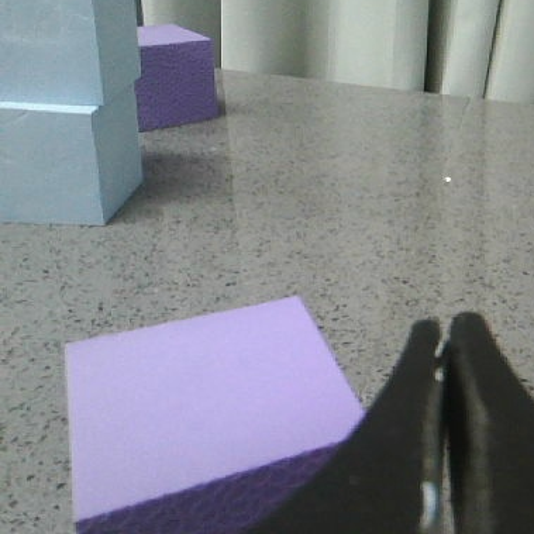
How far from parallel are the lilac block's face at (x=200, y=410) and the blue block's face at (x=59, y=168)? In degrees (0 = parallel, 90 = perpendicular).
90 degrees.

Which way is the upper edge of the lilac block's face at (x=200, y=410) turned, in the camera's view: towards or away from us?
Away.

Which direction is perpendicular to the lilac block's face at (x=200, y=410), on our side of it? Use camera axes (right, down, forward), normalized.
(-0.04, -0.86, -0.50)

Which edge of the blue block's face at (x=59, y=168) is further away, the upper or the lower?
Lower.

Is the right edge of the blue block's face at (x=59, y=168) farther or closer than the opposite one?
Closer.

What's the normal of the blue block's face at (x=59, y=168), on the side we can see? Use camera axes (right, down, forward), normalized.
(-0.16, 0.50, -0.85)

